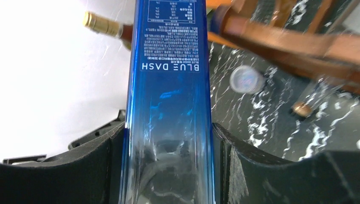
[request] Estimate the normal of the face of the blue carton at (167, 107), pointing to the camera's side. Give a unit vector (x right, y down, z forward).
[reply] (0.04, -0.28, -0.96)
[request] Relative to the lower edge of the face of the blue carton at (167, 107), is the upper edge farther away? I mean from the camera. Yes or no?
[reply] Yes
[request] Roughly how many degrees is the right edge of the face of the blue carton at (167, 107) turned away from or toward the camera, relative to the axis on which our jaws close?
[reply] 2° away
